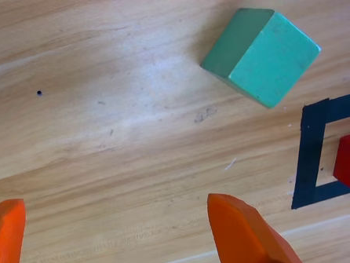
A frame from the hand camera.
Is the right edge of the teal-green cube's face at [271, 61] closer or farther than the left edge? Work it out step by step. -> Normal (right, down, forward): x=0.29, y=0.36, z=-0.89
Result: Farther
